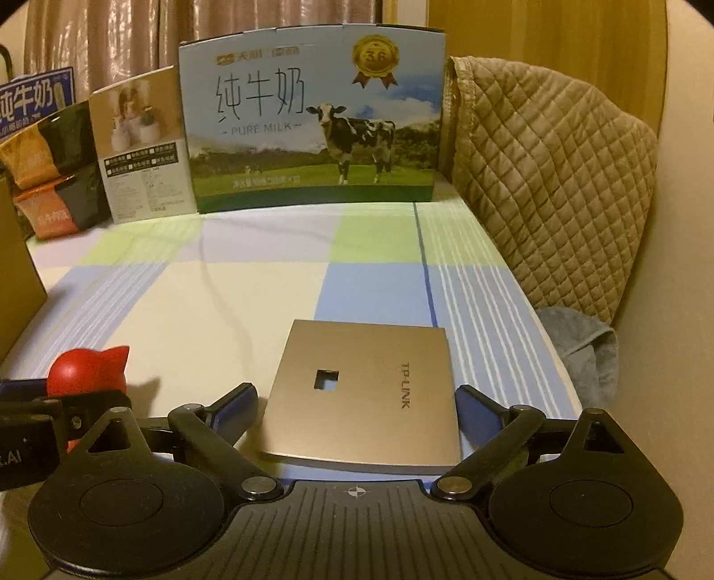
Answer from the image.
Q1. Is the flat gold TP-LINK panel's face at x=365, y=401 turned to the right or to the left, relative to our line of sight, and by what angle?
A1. 2 degrees to the right

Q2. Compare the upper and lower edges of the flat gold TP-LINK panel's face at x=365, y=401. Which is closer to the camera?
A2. the lower edge

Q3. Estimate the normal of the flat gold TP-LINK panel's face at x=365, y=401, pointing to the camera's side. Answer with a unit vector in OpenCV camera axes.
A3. (0.01, -0.81, -0.59)

